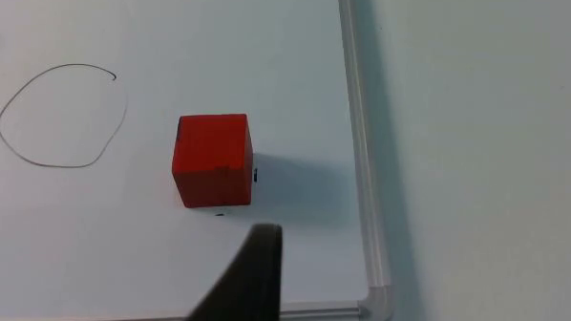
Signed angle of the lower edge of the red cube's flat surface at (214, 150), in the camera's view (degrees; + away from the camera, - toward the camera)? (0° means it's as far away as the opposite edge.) -37
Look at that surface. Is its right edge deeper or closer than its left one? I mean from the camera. closer
